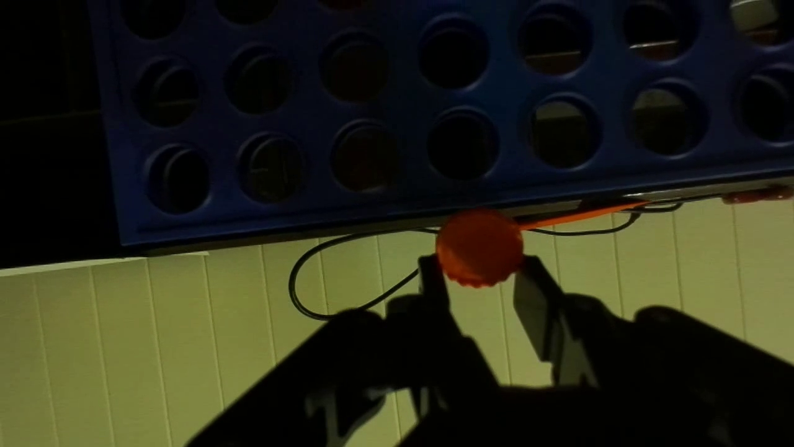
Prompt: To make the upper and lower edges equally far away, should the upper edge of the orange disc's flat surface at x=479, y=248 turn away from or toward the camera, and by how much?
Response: turn it 5 degrees away from the camera

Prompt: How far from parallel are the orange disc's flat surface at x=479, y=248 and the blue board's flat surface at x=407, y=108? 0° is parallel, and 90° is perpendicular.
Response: 3 degrees

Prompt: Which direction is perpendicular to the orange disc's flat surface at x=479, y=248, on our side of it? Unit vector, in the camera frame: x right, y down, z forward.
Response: [-0.02, 0.03, -1.00]

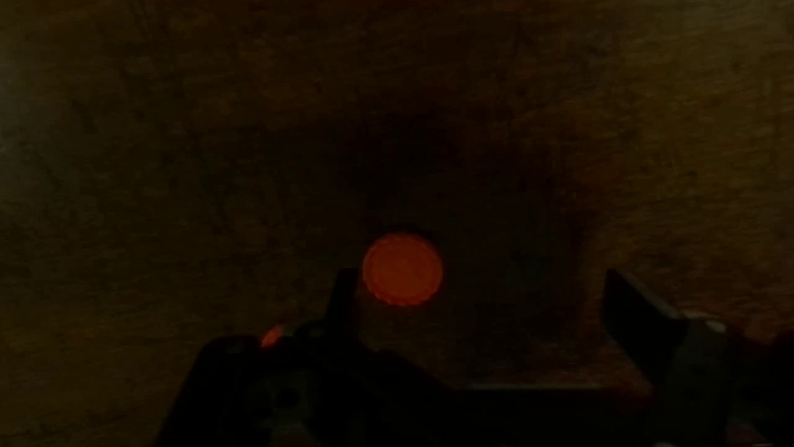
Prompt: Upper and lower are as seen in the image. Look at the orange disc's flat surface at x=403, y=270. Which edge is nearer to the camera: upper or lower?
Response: upper

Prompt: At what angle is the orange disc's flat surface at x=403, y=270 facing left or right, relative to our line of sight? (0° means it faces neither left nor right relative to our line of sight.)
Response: 5 degrees left

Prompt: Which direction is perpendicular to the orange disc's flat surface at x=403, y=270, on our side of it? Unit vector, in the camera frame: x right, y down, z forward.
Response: [-0.09, 0.11, -0.99]

